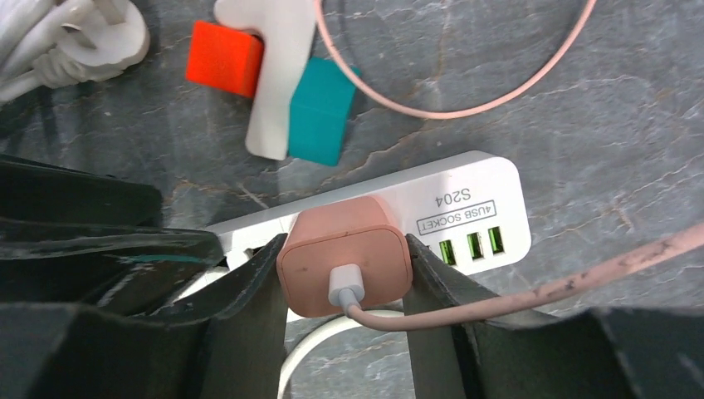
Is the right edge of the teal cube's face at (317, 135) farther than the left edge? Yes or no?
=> no
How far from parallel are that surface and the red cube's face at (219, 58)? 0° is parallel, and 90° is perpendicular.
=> 40°
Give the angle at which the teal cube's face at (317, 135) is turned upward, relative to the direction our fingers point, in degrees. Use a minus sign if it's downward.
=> -1
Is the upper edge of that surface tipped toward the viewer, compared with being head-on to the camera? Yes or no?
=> yes
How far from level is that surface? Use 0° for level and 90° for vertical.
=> 41°
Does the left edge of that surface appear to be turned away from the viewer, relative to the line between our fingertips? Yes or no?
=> yes
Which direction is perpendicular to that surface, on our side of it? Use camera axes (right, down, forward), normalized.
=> x=-0.20, y=0.77, z=-0.61
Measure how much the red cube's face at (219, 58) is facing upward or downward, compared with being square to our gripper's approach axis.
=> 39° upward
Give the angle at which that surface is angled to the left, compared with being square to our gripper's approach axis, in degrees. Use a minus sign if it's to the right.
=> 2
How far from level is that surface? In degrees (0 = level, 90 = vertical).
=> 1°
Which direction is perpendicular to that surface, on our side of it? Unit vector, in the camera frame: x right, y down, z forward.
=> x=-0.03, y=0.20, z=-0.98
